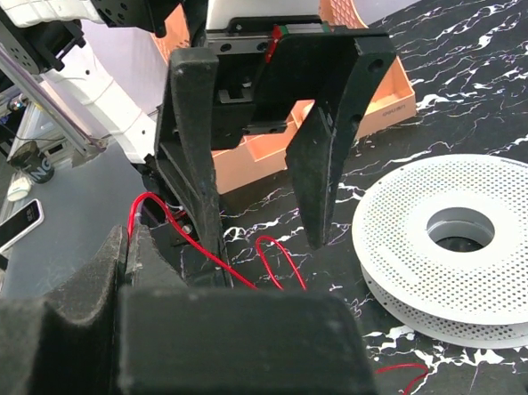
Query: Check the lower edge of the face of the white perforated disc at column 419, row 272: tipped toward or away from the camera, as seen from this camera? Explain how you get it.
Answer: Normal (right, down, forward): x=-0.29, y=-0.57, z=-0.77
Result: toward
